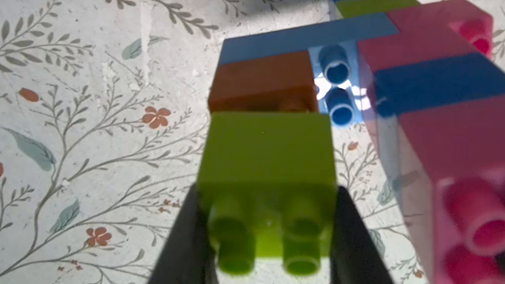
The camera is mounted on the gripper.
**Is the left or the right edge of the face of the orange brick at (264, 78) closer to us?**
Right.

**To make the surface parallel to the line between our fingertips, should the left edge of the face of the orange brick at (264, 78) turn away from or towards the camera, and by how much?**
Turn it towards the camera by 7°.

